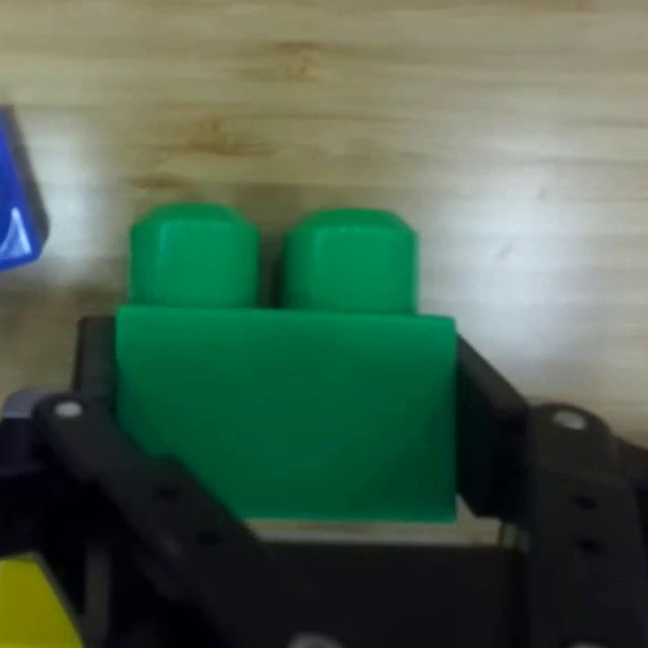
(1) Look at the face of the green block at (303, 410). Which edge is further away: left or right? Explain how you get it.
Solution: Normal (right, down, forward): [0.26, 0.03, -0.96]
Result: Right.
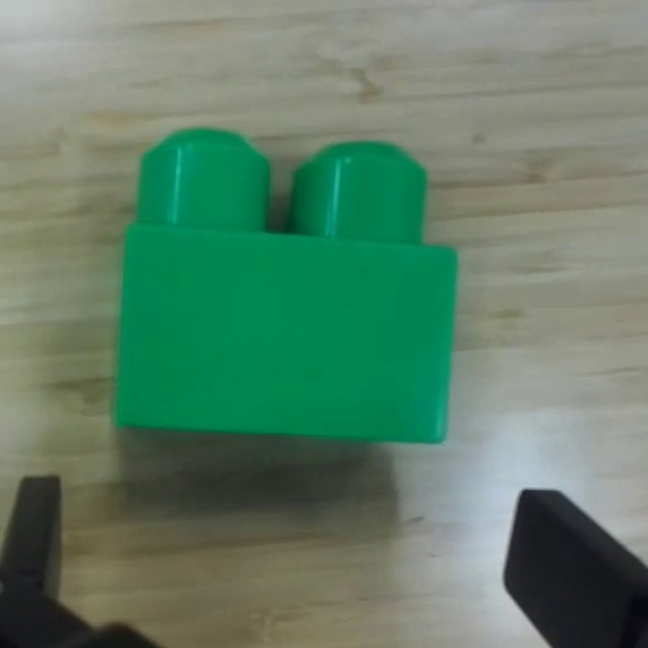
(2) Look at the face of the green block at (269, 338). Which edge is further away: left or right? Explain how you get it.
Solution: Normal (right, down, forward): [0.26, -0.03, -0.96]
Result: Right.
